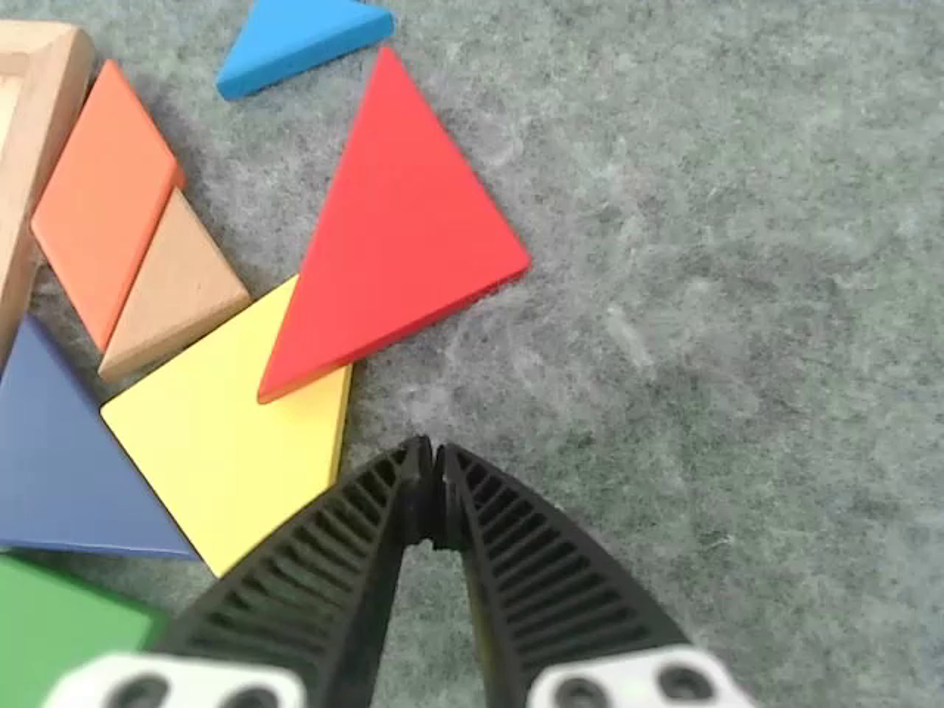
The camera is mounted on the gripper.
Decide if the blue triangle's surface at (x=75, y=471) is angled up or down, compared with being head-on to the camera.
up
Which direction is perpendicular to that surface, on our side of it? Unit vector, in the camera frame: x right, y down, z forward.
(0.05, -0.31, -0.95)
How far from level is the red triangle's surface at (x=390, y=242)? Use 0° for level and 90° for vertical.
6°
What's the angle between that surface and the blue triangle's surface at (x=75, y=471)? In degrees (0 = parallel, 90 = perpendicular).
5°
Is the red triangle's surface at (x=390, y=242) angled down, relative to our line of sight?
no
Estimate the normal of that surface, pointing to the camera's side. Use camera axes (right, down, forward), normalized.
(0.13, -0.32, -0.94)
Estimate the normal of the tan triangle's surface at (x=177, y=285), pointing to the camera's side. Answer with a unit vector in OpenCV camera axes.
(0.05, -0.30, -0.95)
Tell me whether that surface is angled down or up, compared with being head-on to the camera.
up
